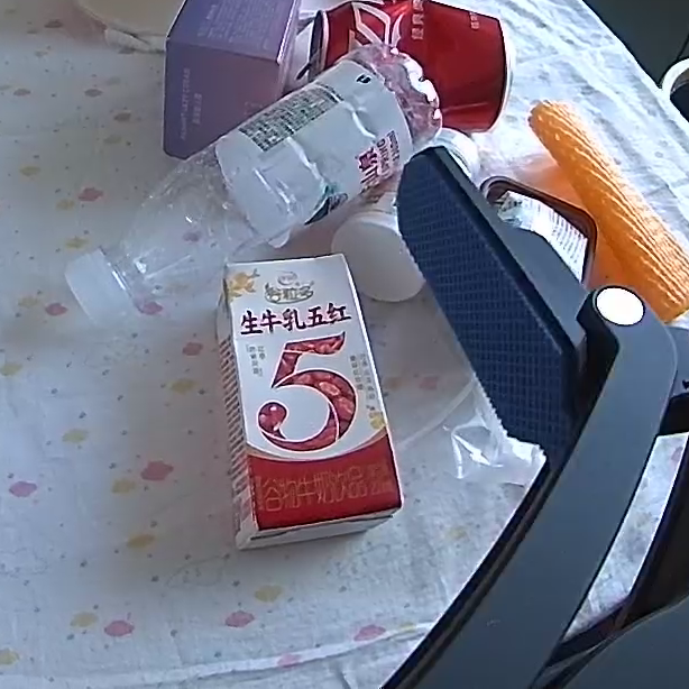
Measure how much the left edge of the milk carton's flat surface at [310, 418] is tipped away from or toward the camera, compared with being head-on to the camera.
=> 13 degrees toward the camera
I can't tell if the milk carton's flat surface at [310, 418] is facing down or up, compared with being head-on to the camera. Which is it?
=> Up
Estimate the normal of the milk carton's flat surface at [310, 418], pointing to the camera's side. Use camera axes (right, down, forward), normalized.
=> x=0.22, y=-0.49, z=-0.84
